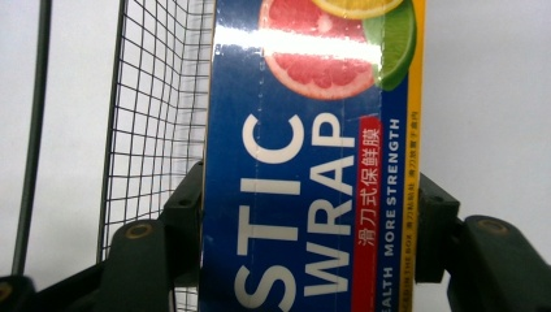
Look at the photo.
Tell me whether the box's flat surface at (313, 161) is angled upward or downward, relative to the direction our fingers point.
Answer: Up
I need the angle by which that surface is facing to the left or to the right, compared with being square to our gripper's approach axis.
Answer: Left by 1°
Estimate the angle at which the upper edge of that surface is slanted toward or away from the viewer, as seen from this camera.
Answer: Toward by 2°
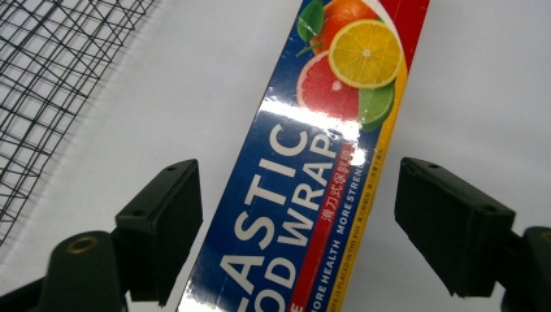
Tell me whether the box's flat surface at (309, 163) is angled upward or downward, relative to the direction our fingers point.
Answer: Up
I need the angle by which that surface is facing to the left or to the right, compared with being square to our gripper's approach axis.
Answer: Left by 6°
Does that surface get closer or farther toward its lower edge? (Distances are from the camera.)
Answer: Closer
